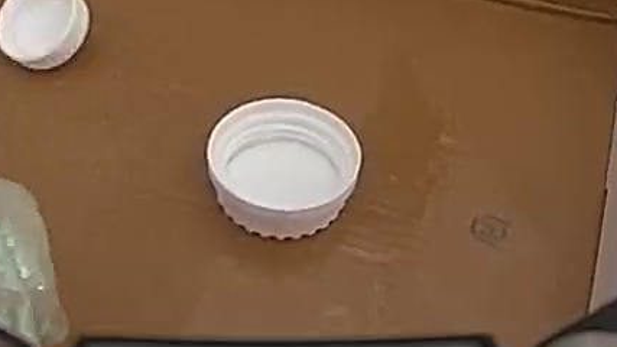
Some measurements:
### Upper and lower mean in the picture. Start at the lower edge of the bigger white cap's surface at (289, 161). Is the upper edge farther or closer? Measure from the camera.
farther

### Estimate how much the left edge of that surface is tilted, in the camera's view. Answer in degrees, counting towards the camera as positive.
-1

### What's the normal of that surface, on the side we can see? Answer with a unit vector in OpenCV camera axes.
x=0.00, y=-0.52, z=-0.86

